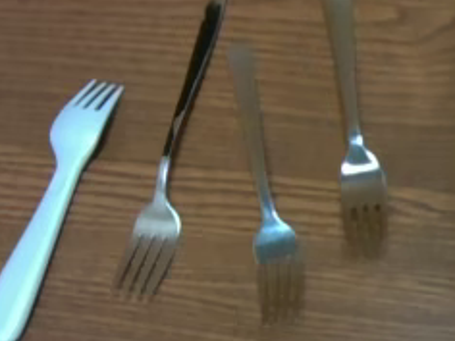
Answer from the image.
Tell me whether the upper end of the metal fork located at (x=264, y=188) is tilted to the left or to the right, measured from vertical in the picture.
left
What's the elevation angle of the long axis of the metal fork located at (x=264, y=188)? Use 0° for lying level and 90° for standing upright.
0 deg
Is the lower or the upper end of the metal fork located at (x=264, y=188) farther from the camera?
upper
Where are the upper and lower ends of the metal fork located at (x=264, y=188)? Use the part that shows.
(x=237, y=45) and (x=289, y=319)
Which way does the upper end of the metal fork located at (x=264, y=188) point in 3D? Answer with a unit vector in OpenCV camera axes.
x=-0.10, y=-0.86, z=0.51
